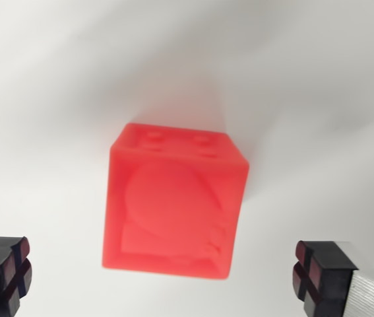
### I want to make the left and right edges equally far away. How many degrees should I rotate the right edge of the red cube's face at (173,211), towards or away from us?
Turn it towards us by 1 degree

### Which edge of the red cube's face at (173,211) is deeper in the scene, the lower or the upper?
Lower

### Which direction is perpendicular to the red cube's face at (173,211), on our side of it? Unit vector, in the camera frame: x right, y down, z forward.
x=0.06, y=0.30, z=-0.95

